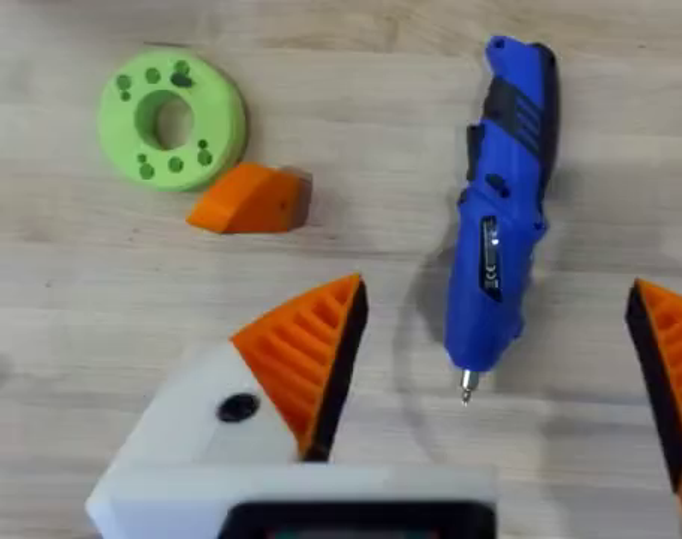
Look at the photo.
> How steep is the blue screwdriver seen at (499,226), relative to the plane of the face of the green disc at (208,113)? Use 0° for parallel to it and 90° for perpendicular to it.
3 degrees
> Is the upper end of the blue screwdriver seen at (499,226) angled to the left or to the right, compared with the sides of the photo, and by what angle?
10 degrees to the right
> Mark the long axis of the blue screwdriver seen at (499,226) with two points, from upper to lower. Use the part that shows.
(533,41) and (466,403)
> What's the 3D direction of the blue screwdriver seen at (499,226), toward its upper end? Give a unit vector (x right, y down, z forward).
(0.17, -0.98, -0.07)
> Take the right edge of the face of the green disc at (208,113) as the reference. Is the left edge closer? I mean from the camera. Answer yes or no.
No
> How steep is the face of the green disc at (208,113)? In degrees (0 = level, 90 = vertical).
1 degree
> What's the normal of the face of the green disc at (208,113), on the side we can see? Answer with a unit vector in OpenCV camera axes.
(-0.27, 0.08, -0.96)
